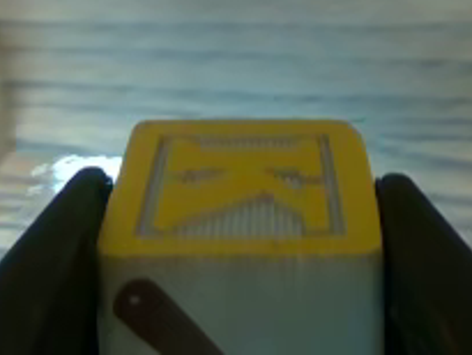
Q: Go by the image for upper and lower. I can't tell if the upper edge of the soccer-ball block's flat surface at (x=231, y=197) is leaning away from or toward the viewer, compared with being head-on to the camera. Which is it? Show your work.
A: Normal (right, down, forward): [0.00, -0.83, -0.55]
Result: away
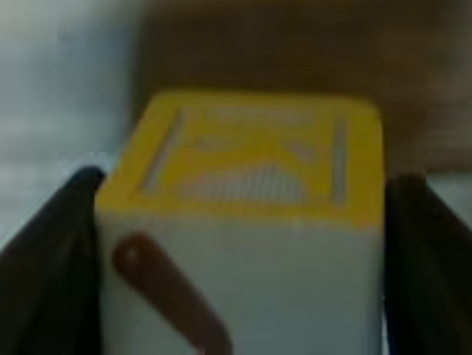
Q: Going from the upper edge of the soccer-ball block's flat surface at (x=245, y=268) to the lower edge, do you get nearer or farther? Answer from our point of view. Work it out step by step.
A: Normal (right, down, forward): [-0.12, 0.43, -0.90]
Result: farther
